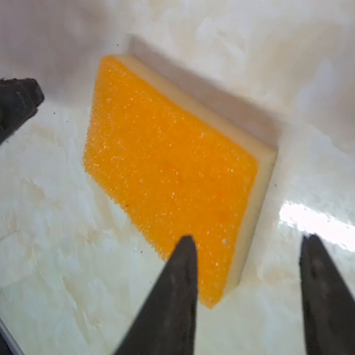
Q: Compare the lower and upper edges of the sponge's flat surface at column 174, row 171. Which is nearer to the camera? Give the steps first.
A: Normal (right, down, forward): [-0.76, 0.25, -0.61]
Result: the upper edge
